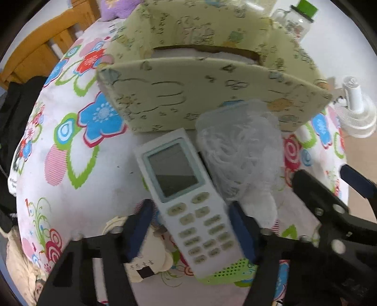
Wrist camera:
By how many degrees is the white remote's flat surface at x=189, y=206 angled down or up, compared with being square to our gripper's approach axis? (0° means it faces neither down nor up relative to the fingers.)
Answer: 26° up
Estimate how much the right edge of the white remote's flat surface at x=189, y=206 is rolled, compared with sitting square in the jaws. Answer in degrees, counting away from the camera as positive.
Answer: 4
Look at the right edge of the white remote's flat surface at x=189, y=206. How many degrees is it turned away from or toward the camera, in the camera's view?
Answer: 4° away from the camera
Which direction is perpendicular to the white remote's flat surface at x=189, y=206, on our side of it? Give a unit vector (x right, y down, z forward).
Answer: [0.07, -0.26, -0.96]
